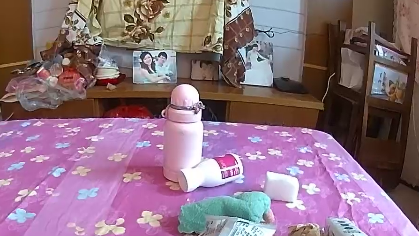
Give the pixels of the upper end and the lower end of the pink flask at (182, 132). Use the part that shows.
(184, 84) and (180, 181)

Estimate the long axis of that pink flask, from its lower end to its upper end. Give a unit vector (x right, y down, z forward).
x=0.06, y=-0.98, z=-0.17

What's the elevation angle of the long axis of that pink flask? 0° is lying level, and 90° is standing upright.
83°

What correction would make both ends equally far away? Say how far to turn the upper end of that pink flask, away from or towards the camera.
Turn it away from the camera by 13°

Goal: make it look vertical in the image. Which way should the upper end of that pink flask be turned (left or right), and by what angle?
Turn it left by 2°

